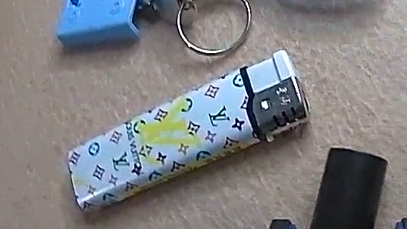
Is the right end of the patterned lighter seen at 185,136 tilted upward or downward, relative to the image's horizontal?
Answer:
up
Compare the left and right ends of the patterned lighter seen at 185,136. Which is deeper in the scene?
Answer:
left
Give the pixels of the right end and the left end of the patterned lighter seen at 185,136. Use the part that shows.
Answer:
302,84 and 70,190
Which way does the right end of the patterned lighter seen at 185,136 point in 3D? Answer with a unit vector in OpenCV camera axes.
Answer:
[0.88, -0.40, -0.26]
